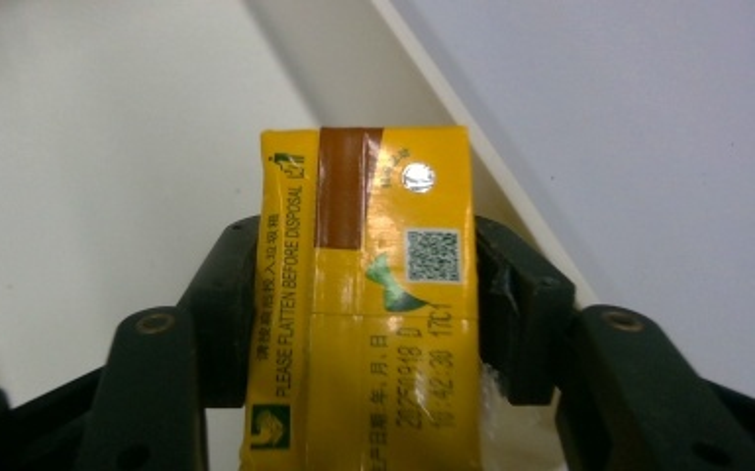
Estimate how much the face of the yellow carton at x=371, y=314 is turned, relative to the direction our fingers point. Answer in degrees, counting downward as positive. -32
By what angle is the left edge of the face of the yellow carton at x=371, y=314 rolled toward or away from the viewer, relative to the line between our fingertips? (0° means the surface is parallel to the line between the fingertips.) Away by 4°.
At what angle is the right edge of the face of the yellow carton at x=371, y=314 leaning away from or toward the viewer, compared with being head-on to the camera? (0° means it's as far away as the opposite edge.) Away by 1°.
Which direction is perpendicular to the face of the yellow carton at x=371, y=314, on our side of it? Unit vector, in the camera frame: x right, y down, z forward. [0.03, -0.23, -0.97]
